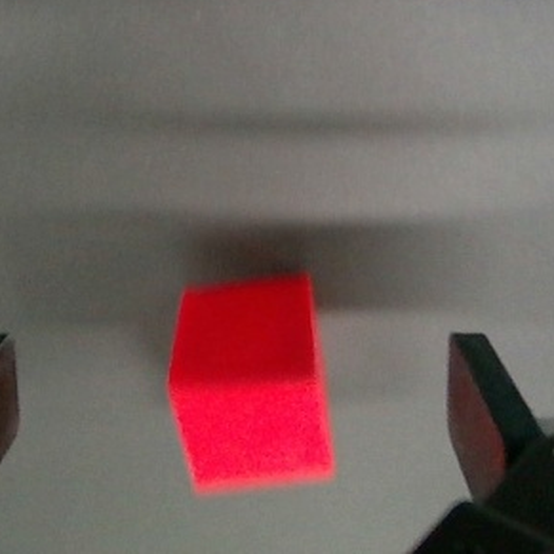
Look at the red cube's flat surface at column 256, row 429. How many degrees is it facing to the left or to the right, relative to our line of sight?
2 degrees left.

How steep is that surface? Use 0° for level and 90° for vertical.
2 degrees.

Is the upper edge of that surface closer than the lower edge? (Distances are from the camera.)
Yep.

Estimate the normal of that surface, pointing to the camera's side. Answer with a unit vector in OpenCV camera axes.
(0.00, 0.54, -0.84)

